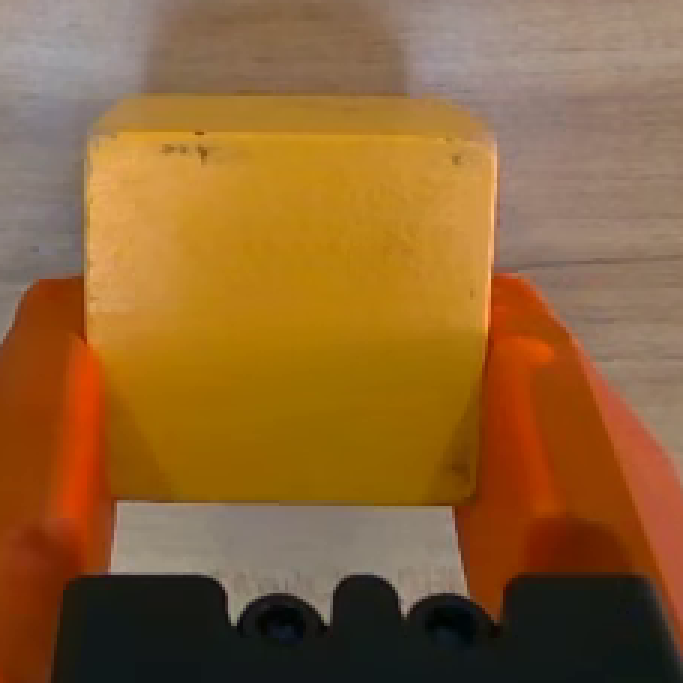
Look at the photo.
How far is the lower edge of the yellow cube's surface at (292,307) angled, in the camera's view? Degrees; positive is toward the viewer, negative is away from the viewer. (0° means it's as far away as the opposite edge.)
-16

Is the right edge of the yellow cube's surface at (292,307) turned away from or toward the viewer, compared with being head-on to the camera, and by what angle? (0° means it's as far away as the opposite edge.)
away by 3 degrees

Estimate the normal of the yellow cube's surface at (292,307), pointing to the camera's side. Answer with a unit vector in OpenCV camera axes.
[0.09, 0.30, -0.95]

